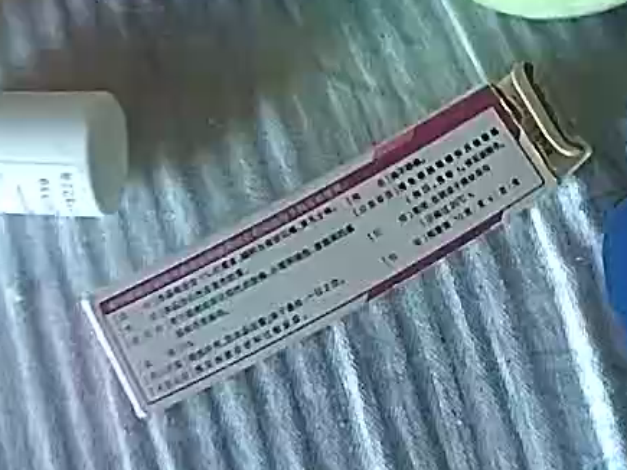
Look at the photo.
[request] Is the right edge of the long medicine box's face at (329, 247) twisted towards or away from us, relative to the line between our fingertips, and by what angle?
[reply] 5° towards us
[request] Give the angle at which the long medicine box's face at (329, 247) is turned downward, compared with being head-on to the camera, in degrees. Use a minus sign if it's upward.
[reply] -10
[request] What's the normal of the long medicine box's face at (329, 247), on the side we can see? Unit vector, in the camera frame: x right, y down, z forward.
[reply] [-0.01, -0.19, -0.98]
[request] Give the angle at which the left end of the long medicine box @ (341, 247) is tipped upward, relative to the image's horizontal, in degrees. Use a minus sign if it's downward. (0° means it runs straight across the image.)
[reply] -31
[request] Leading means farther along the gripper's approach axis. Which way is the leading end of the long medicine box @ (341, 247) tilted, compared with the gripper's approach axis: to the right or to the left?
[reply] To the right
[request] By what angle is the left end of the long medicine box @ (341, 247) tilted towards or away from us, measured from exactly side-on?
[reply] 7° towards us
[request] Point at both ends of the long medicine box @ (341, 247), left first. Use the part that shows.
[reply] (113, 373) and (560, 106)
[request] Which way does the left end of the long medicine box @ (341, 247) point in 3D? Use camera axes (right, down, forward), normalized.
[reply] [-0.85, 0.51, -0.09]
